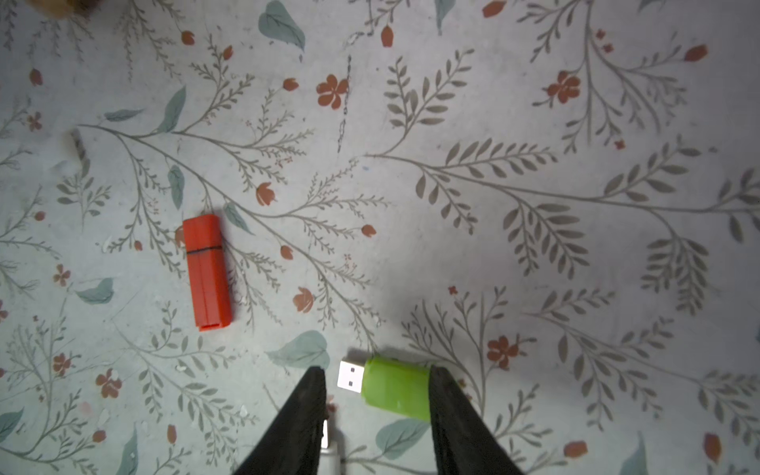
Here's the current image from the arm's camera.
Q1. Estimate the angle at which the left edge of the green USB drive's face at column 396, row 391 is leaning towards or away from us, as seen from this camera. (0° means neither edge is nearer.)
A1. away by 2°

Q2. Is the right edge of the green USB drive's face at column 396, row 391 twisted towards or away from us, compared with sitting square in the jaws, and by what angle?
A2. towards by 6°

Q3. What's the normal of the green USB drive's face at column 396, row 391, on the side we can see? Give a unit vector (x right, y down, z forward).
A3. (-0.09, -0.02, -1.00)

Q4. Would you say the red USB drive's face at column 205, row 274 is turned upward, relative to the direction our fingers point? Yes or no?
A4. yes

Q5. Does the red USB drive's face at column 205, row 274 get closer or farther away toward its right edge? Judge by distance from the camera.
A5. closer

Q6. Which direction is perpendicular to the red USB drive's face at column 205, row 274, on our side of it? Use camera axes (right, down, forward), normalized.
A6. (-0.14, -0.01, -0.99)

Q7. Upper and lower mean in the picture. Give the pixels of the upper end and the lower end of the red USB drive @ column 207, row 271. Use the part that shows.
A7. column 200, row 214 and column 213, row 330

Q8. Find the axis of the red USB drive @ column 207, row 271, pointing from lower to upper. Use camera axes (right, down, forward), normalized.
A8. (-0.15, -0.99, 0.02)

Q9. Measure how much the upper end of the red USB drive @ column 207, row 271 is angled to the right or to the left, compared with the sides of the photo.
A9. left by 6°

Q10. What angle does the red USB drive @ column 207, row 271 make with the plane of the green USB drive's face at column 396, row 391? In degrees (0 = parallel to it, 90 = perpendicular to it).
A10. 1°

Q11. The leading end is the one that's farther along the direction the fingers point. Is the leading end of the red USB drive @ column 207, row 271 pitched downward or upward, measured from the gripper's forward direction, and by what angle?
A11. up by 61°

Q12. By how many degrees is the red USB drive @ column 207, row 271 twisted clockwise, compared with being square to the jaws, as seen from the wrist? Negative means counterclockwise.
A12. -10

